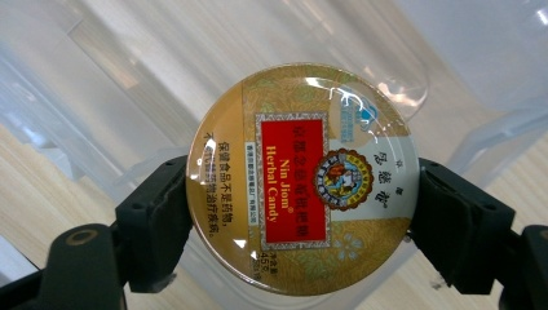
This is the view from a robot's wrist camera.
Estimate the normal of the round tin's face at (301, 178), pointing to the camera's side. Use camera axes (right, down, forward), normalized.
(0.01, 0.04, -1.00)
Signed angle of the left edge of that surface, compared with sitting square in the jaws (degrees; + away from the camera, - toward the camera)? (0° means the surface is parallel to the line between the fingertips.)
0
